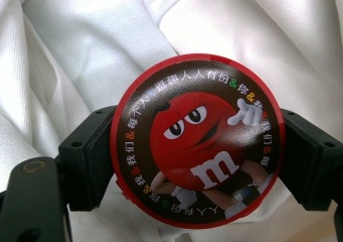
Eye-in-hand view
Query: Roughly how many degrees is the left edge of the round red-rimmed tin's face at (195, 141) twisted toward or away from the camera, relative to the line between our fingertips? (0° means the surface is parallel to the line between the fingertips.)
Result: 3° toward the camera.
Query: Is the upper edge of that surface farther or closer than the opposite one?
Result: Closer.
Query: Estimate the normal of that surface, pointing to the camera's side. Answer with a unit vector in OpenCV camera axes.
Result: (0.01, 0.08, -1.00)
